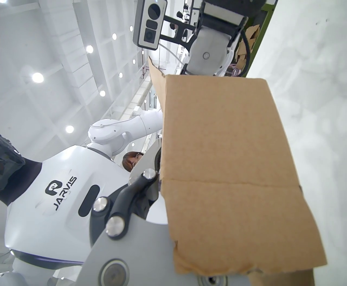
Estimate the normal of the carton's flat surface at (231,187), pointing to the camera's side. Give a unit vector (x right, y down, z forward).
(0.03, -0.45, -0.89)

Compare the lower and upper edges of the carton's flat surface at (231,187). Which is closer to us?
the lower edge

